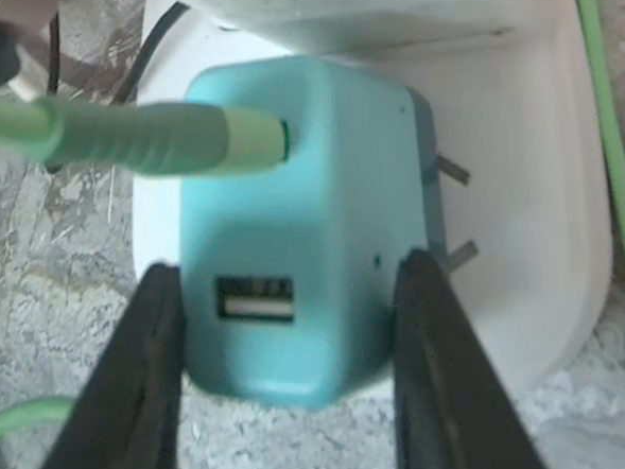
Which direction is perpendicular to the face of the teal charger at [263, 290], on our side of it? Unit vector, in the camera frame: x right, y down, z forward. x=-0.34, y=0.10, z=-0.94
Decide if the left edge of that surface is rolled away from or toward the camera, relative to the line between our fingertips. away
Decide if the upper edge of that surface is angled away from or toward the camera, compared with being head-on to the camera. toward
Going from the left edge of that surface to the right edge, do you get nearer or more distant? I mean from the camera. nearer
